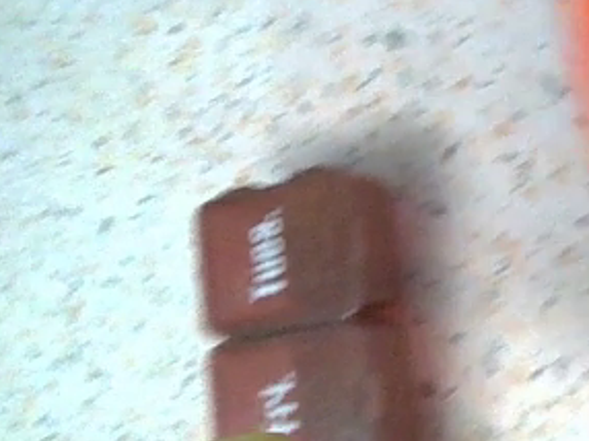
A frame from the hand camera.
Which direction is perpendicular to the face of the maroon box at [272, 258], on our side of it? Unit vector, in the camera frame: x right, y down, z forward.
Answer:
x=-0.66, y=-0.06, z=-0.75
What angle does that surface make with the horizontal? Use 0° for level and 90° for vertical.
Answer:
1°
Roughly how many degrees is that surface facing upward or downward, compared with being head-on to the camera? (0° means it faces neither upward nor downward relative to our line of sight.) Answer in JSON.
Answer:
{"direction": "up", "degrees": 2}
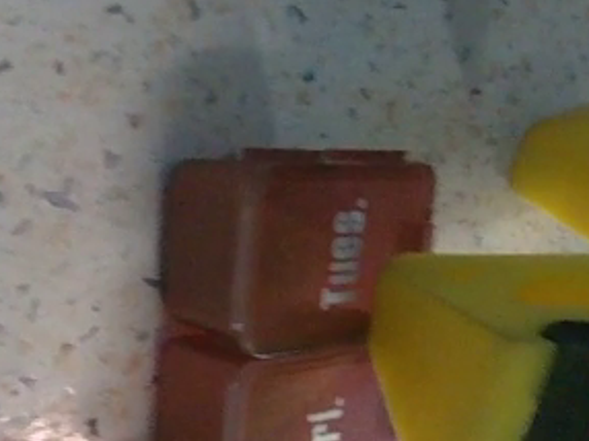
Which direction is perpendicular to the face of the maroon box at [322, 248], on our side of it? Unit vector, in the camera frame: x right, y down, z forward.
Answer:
x=0.66, y=0.10, z=-0.75
